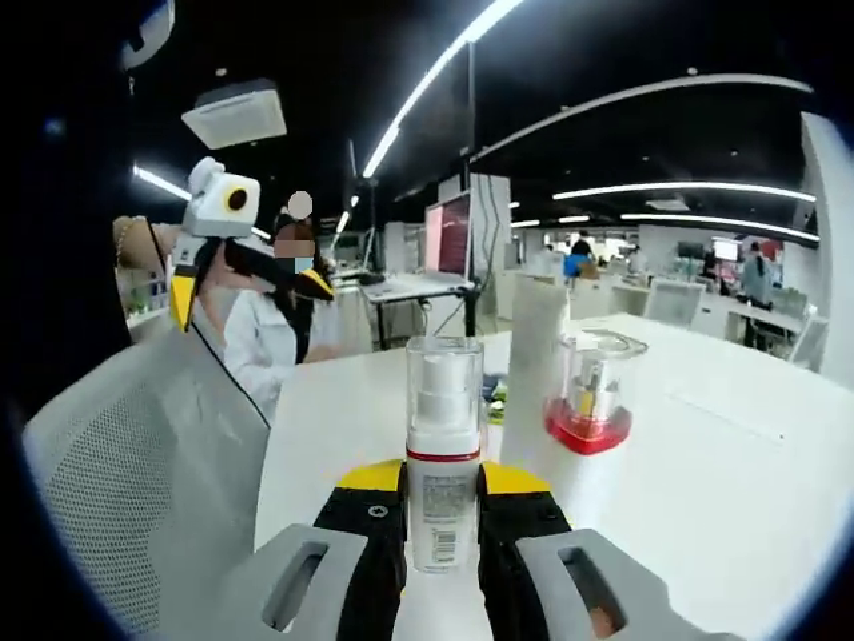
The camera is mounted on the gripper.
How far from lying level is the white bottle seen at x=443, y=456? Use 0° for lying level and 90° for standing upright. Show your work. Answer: Ends: upper x=444, y=337; lower x=442, y=572
Axis, lower to upper (right, down, forward): (0.00, -1.00, -0.08)
Up: (-0.04, -0.98, -0.21)
Result: 82 degrees.
